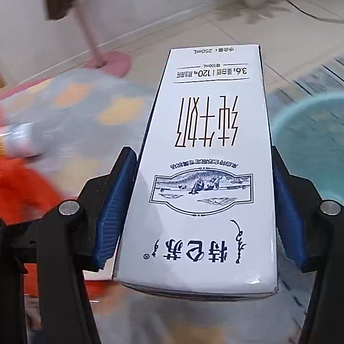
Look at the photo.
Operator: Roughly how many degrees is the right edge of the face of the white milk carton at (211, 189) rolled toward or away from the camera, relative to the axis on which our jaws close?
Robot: Toward the camera by 9°.
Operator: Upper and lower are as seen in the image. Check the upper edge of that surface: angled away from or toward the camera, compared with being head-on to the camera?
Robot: Away from the camera.
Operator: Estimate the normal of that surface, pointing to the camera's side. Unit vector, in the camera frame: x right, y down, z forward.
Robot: x=-0.23, y=-0.51, z=-0.83
